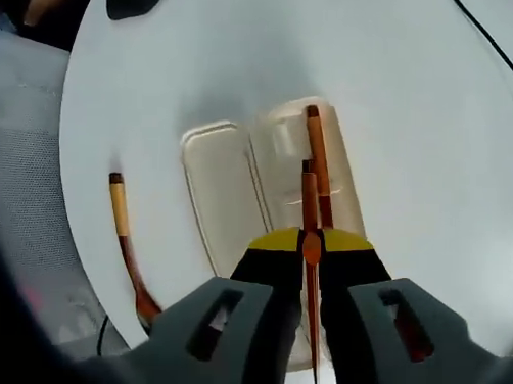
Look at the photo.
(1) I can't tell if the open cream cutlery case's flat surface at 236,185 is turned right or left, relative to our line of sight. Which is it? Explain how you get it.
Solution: Normal (right, down, forward): x=-0.17, y=0.09, z=-0.98
Result: left
